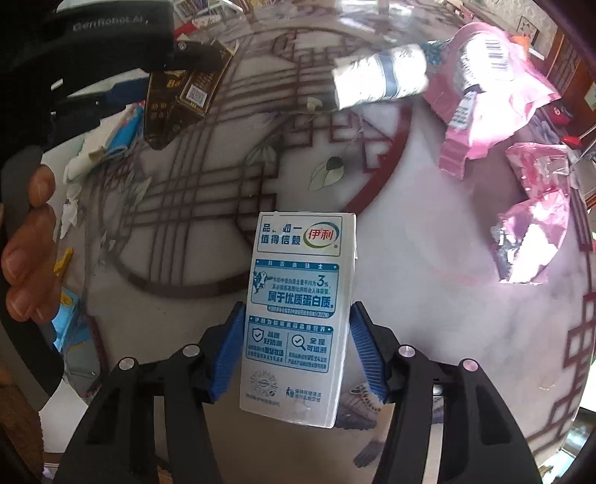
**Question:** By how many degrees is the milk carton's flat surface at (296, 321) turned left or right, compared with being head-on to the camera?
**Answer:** 15° left

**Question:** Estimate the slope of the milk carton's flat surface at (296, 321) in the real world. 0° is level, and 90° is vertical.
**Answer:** 1°

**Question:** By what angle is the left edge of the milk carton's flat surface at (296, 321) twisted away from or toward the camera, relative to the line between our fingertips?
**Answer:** 15° away

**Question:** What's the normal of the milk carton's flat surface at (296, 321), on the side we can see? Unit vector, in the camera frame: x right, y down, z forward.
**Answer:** x=-0.25, y=-0.24, z=-0.94

